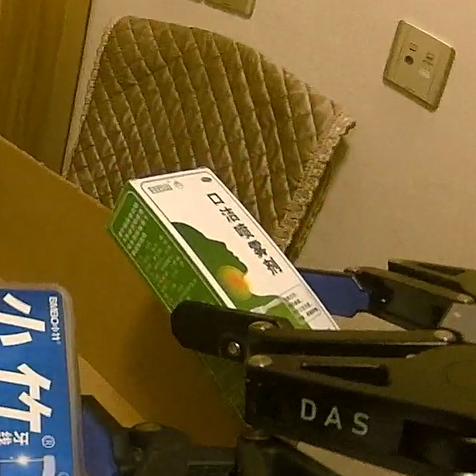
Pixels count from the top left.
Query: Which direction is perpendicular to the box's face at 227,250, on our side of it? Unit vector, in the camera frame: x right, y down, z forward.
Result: [0.49, -0.65, -0.58]
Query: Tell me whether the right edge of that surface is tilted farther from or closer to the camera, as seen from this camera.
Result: farther
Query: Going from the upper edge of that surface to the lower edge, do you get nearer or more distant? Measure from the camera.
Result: nearer
